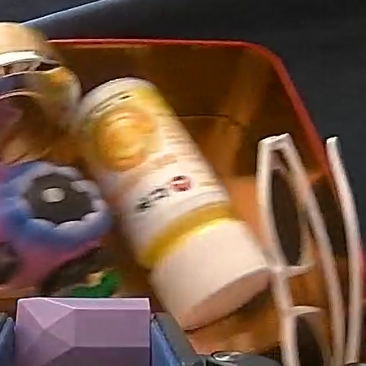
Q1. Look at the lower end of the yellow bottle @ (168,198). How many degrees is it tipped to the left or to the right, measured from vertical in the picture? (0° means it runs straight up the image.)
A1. 27° to the right

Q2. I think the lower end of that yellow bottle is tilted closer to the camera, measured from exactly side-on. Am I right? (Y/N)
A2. Y

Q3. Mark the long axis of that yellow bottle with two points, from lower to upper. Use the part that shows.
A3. (228,316) and (106,81)

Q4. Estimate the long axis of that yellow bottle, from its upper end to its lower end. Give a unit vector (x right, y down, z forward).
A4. (0.44, 0.81, -0.39)

